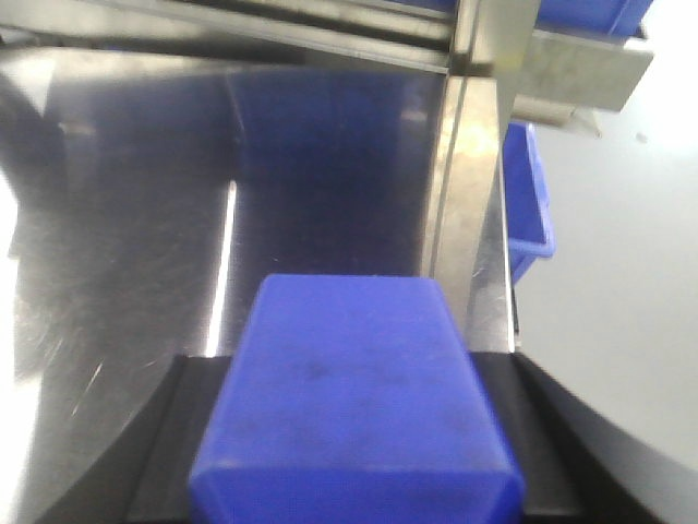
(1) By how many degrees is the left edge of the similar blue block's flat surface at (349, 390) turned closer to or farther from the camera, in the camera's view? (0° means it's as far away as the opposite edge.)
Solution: farther by 2 degrees
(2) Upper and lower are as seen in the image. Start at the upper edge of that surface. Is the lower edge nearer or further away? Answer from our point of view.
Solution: nearer
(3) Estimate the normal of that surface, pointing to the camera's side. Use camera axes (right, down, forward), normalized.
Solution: x=-0.03, y=-0.91, z=-0.42
